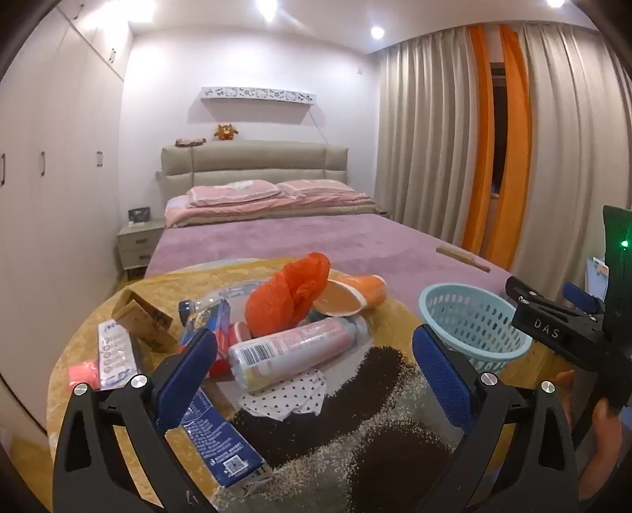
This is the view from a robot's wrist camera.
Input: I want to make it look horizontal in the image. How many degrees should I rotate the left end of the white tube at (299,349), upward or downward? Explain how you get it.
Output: Ends: left (232,372); right (365,322)
Result: Turn it 20 degrees upward.
